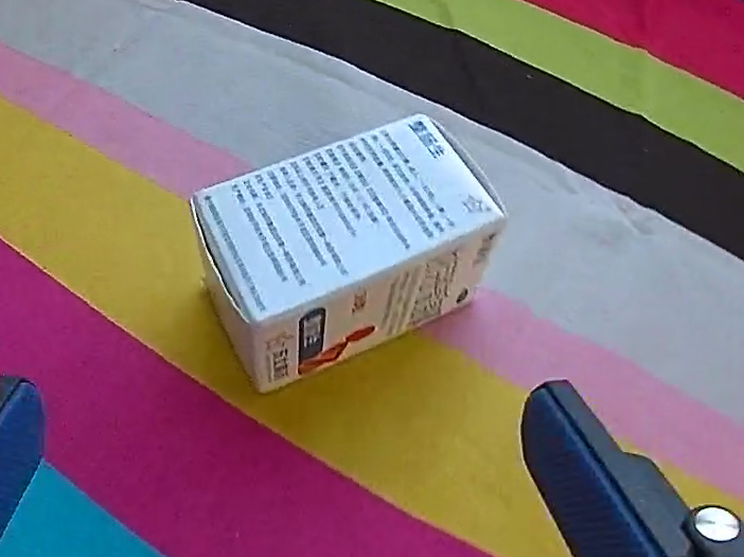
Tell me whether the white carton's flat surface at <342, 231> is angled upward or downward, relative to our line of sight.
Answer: Up.
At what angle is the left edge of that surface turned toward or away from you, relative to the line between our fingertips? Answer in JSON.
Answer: {"direction": "away", "degrees": 2}
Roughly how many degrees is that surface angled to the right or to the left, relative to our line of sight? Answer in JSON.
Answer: {"direction": "right", "degrees": 3}
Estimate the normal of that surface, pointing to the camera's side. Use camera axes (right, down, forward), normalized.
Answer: x=0.08, y=-0.50, z=-0.86
